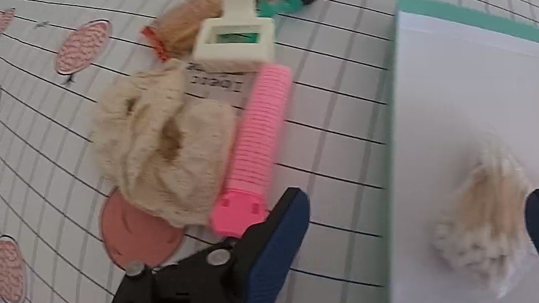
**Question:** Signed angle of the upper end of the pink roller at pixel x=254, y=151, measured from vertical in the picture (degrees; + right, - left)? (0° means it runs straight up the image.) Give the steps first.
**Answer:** Ends: upper x=278, y=64; lower x=238, y=240
Result: 13

